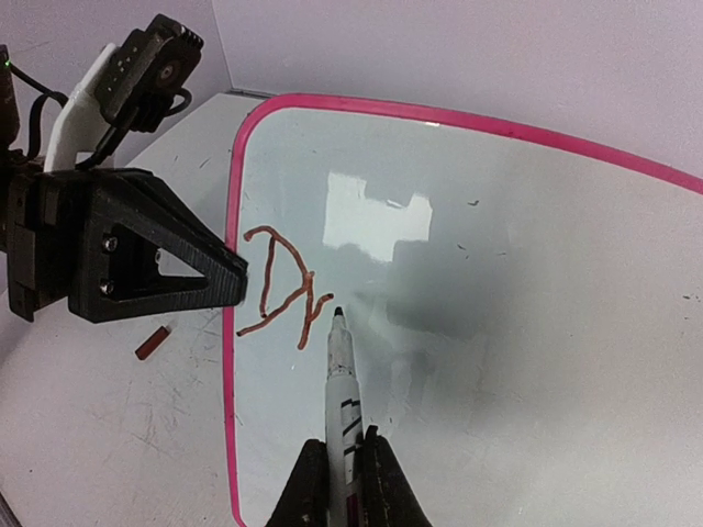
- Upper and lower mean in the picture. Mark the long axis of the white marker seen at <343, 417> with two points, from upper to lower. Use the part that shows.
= <340, 307> and <346, 526>
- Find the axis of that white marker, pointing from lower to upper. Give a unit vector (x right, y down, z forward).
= (-0.04, -0.48, 0.88)
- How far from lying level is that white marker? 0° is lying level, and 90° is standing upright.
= 25°.
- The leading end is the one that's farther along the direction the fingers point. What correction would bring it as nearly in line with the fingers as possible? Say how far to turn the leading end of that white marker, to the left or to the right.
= Turn it right by 1°.
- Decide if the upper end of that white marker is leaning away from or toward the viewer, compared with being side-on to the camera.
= Away.
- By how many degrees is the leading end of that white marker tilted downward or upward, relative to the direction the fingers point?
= Up by 2°.
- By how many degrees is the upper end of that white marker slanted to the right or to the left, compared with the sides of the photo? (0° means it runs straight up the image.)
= Left by 1°.
